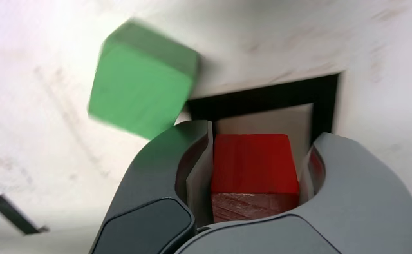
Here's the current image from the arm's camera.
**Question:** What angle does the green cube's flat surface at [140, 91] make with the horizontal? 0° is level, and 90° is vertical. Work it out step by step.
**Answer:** Normal (right, down, forward): [0.03, 0.48, -0.88]
Up: [0.02, 0.53, -0.85]
Result: 4°.

